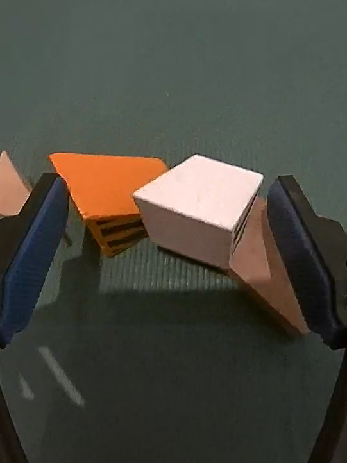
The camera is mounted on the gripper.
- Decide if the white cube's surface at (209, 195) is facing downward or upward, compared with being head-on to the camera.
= upward
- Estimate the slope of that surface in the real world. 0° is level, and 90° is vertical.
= 23 degrees
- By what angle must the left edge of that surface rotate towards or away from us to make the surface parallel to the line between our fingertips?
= turn it 2 degrees away from us
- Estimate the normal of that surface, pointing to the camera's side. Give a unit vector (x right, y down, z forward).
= [0.06, -0.67, -0.74]
